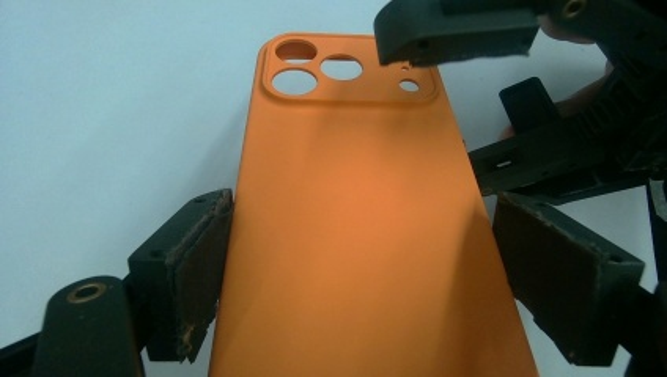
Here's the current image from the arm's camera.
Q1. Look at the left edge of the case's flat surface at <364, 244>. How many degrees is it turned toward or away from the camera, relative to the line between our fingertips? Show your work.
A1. Normal (right, down, forward): x=0.06, y=-0.55, z=-0.83
Line between the fingertips: x=1.00, y=0.00, z=0.00
Result: 3 degrees toward

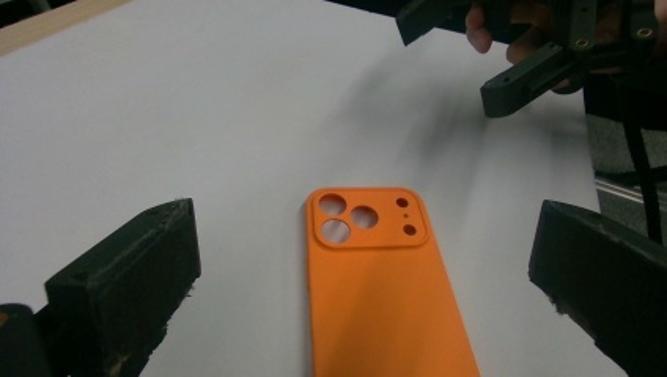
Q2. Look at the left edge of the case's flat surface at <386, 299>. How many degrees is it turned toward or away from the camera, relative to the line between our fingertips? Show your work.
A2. Normal (right, down, forward): x=0.09, y=-0.63, z=-0.77
Line between the fingertips: x=1.00, y=0.00, z=0.00
Result: 5 degrees toward

